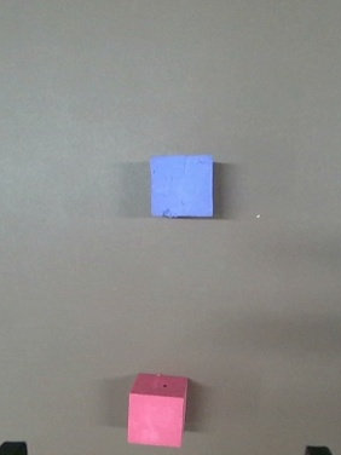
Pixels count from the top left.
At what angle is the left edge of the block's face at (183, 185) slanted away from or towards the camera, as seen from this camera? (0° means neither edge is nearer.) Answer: 4 degrees away from the camera
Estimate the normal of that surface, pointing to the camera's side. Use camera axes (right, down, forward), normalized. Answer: [-0.09, 0.05, -0.99]
